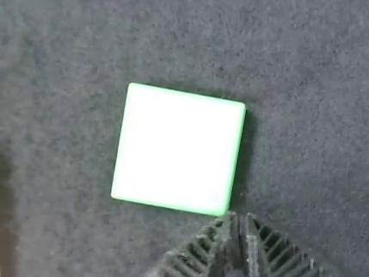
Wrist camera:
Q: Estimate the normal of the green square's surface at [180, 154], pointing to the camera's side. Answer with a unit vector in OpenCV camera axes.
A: [-0.20, -0.06, -0.98]
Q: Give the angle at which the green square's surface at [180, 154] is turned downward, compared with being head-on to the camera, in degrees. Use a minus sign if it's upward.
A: -1
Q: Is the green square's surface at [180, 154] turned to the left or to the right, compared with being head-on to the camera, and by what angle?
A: 12° left
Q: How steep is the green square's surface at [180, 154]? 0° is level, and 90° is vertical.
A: 2°
